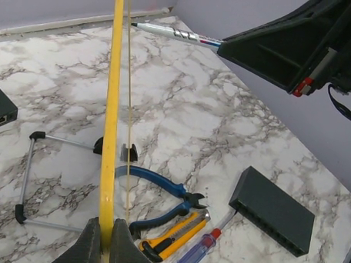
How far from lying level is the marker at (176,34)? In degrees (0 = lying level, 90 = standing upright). 12°.
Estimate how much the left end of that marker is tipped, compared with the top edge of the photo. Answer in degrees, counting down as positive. -14
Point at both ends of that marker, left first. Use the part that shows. (131,23) and (221,45)
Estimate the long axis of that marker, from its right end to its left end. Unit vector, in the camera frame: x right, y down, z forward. (-0.96, -0.25, -0.14)
